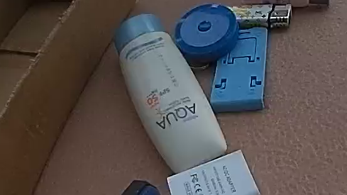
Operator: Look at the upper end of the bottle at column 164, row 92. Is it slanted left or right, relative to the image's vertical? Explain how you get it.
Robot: Ends: upper column 132, row 16; lower column 200, row 166
Result: Left
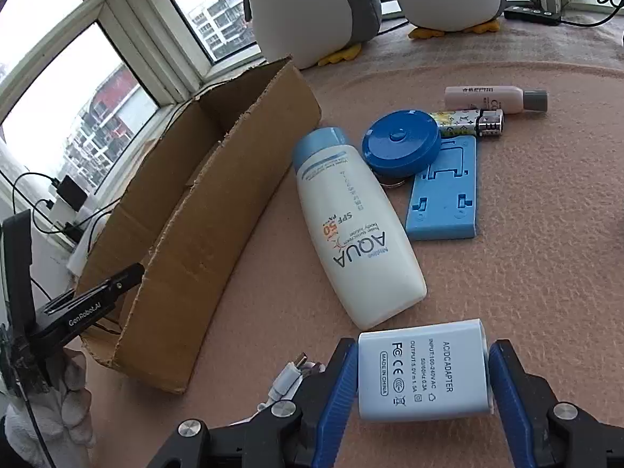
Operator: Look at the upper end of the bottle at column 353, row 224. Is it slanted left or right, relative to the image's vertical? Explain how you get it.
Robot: Ends: upper column 315, row 129; lower column 394, row 317
Result: Left
